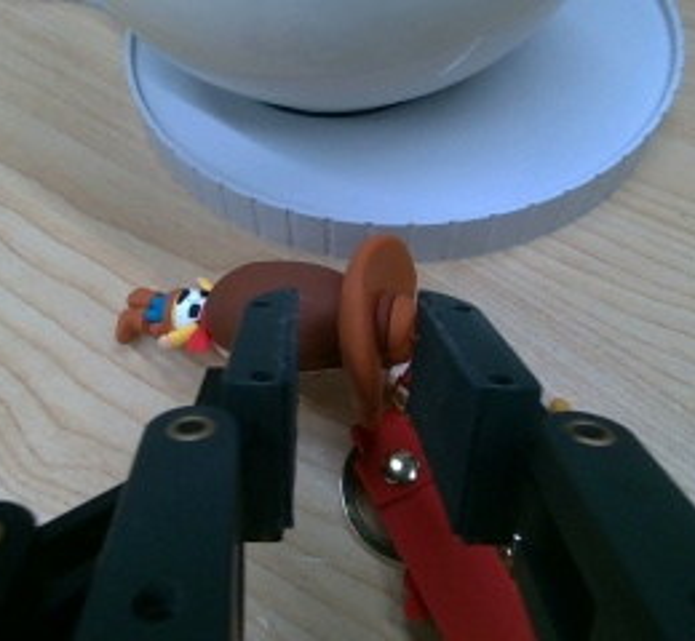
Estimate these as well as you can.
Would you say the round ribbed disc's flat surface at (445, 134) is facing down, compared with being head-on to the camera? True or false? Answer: false
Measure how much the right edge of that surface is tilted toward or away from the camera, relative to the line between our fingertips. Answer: toward by 4°
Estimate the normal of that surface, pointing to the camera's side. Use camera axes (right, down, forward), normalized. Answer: (-0.01, -0.49, -0.87)
